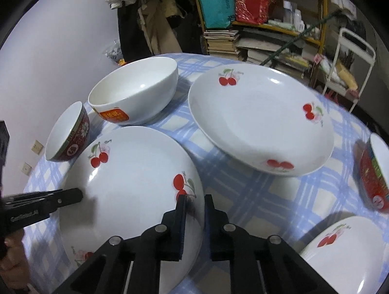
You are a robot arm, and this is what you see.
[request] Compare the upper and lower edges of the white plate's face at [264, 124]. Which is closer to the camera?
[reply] Lower
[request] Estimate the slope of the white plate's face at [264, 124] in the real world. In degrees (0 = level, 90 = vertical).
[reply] 2°
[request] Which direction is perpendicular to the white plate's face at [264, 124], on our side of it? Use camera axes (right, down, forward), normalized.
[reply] x=-0.12, y=-0.54, z=-0.83
